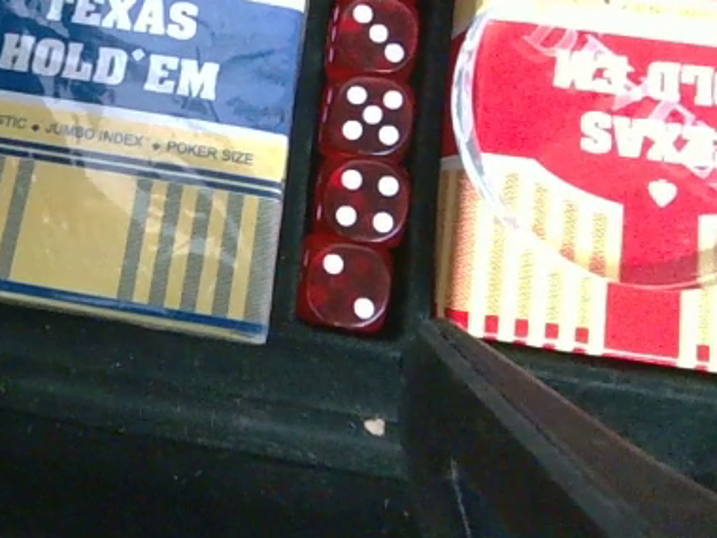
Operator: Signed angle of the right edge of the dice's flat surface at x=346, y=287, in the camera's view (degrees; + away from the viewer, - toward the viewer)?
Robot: 7
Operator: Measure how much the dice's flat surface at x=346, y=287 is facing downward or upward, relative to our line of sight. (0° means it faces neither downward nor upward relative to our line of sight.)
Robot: 6° down
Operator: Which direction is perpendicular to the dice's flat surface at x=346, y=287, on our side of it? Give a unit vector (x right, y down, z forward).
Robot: [0.14, 0.08, -0.99]
